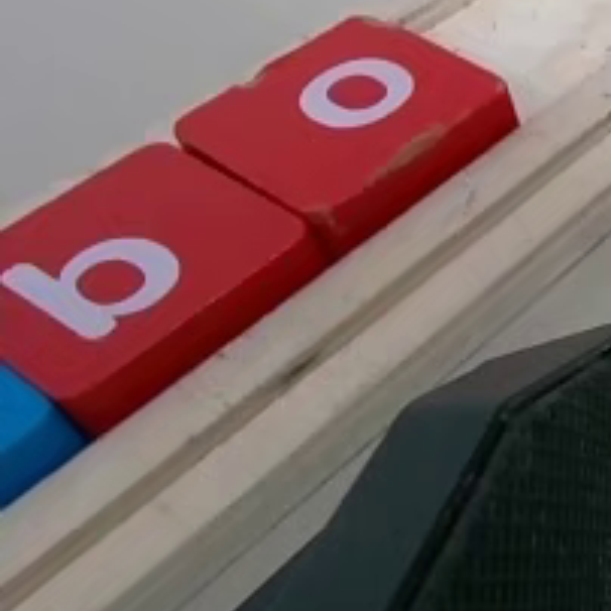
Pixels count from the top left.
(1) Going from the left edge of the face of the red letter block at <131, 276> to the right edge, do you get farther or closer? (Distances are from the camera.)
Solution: closer
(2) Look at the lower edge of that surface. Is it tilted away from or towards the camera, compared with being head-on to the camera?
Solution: towards
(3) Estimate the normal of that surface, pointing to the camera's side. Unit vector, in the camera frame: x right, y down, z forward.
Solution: [-0.30, -0.67, -0.68]
